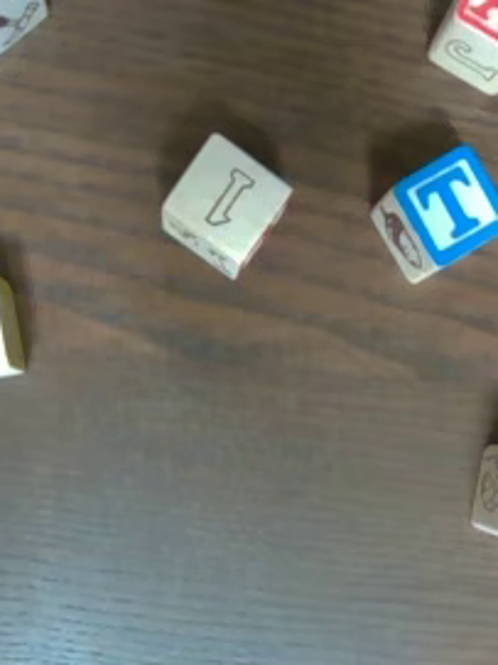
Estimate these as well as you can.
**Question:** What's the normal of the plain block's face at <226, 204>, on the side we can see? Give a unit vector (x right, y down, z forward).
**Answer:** [0.06, -0.11, -0.99]

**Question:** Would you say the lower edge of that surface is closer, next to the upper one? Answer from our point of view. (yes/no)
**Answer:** Yes

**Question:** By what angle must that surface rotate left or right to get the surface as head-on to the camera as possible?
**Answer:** Turn it 2 degrees left

